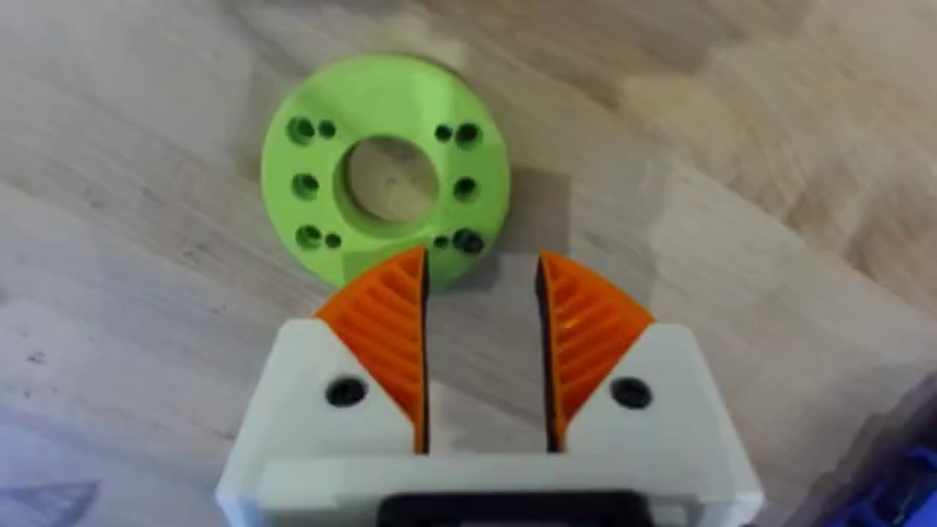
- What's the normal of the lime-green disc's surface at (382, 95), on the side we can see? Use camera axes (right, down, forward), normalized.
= (0.03, 0.40, -0.92)
